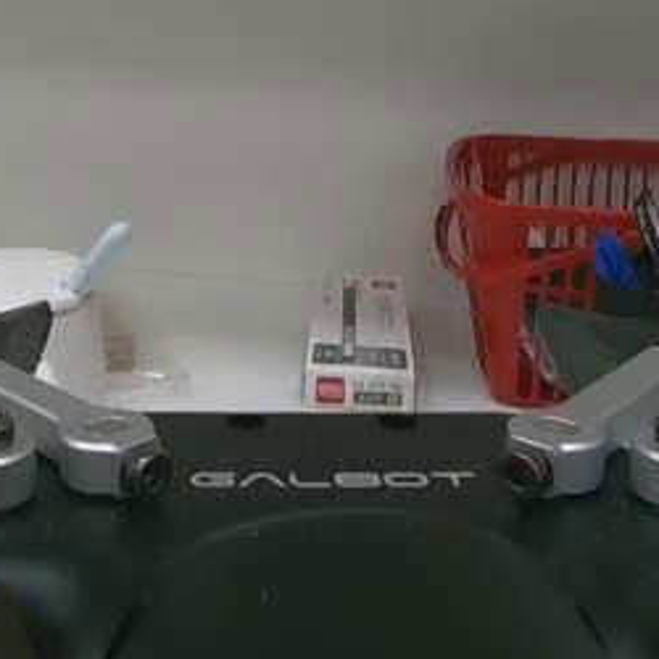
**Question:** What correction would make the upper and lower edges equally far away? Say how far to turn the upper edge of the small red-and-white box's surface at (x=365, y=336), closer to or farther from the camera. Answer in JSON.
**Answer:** {"turn": "closer", "degrees": 67}

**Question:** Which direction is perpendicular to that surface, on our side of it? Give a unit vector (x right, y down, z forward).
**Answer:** x=0.05, y=-0.92, z=-0.38

